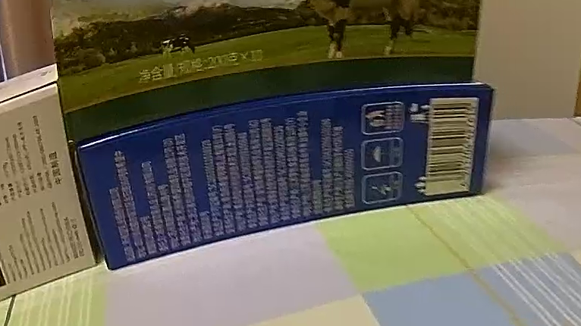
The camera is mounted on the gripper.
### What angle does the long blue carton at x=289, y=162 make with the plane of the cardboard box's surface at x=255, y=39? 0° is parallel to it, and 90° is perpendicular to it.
1°.

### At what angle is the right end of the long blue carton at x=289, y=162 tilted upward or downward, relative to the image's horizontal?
Upward by 11°.

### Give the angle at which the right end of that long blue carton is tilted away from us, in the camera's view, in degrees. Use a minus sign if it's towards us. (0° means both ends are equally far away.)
13

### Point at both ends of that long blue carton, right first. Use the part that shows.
x=496, y=136 and x=87, y=214

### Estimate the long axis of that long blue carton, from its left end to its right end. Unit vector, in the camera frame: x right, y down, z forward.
x=0.96, y=-0.17, z=0.20

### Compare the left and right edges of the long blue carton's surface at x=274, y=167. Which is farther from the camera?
The right edge.

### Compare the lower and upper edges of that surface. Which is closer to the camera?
The upper edge.

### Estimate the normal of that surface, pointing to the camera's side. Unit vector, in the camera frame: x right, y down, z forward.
x=0.24, y=0.28, z=-0.93

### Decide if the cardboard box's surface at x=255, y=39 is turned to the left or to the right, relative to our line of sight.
To the right.

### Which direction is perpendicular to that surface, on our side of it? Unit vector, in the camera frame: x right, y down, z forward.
x=0.26, y=0.30, z=-0.92

